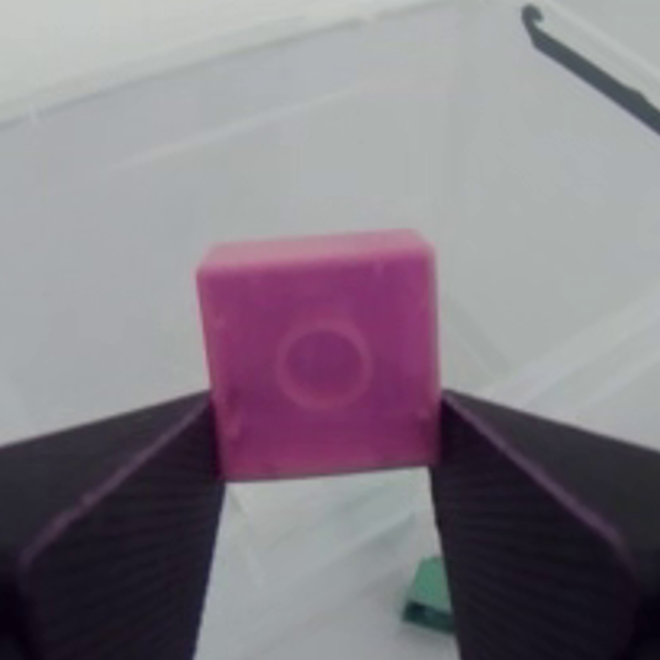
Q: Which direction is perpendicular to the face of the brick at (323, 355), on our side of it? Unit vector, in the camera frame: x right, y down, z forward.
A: x=0.01, y=0.21, z=-0.98
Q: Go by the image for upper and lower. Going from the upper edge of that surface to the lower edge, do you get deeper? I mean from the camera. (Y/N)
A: Y
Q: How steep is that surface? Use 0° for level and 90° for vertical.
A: 50°
